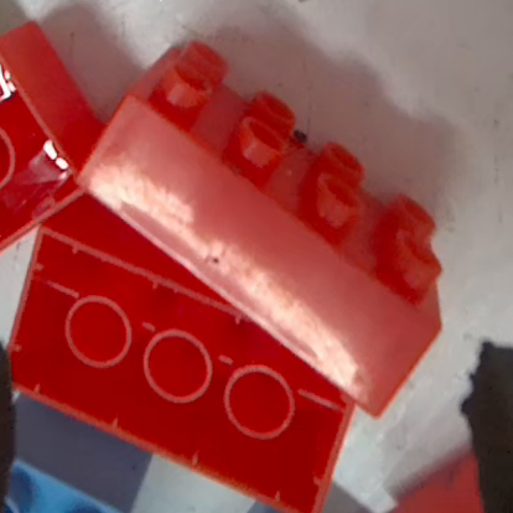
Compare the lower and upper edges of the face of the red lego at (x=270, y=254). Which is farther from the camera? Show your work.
Normal (right, down, forward): [-0.07, 0.35, -0.94]
Result: The lower edge
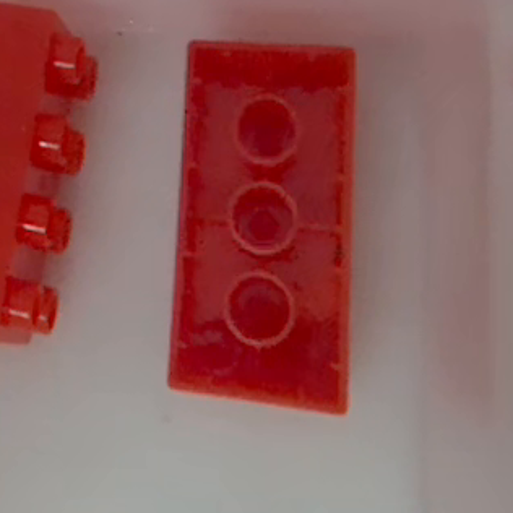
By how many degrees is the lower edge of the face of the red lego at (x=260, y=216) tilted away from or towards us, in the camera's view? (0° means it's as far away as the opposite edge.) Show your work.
Normal (right, down, forward): [0.02, -0.11, -0.99]
Result: Towards us by 8°
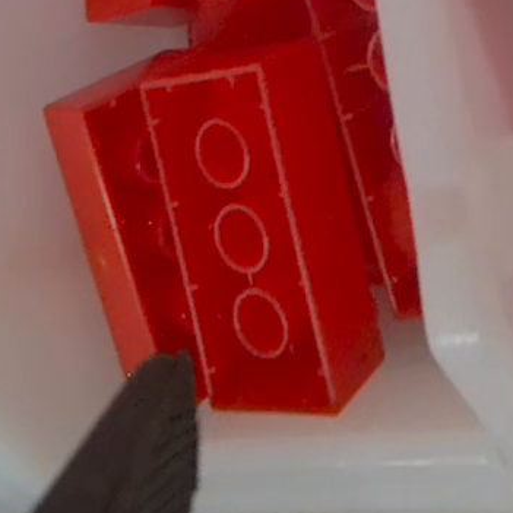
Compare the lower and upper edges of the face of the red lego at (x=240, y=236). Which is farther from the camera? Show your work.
Normal (right, down, forward): [-0.51, 0.40, -0.76]
Result: The lower edge
